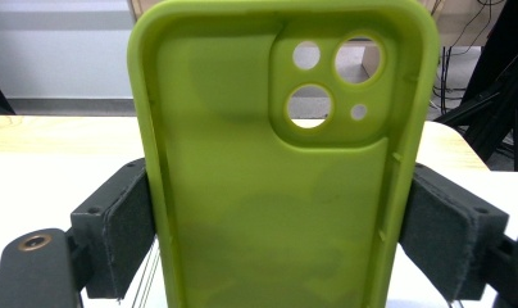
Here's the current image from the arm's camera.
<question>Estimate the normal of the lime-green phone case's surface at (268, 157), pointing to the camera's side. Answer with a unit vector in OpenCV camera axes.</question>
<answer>[0.03, 0.31, -0.95]</answer>
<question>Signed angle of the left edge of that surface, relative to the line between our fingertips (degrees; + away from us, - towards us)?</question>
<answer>1</answer>
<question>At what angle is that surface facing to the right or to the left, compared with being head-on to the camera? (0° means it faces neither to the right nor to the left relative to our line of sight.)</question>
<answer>4 degrees right.</answer>
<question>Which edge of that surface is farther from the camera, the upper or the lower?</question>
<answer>Lower.</answer>
